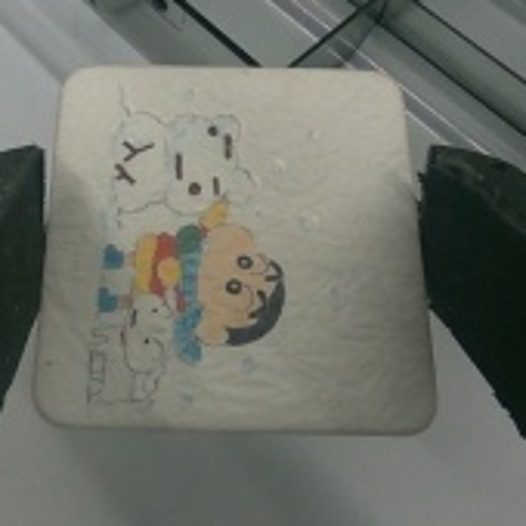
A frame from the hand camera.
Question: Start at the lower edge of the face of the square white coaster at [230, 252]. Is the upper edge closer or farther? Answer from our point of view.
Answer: farther

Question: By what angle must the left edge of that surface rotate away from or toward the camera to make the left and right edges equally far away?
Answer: turn it 5 deg away from the camera

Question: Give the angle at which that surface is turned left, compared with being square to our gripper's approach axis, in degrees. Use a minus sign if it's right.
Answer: 0

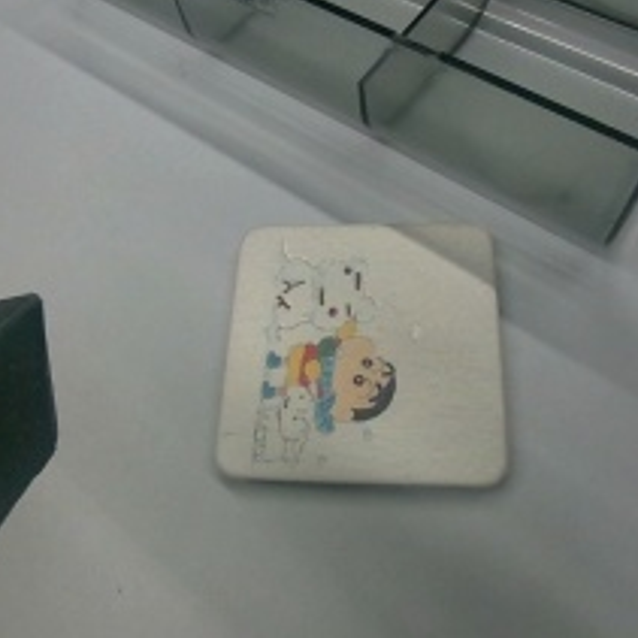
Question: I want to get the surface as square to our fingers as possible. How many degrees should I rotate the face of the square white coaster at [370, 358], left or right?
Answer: turn it 11 deg right

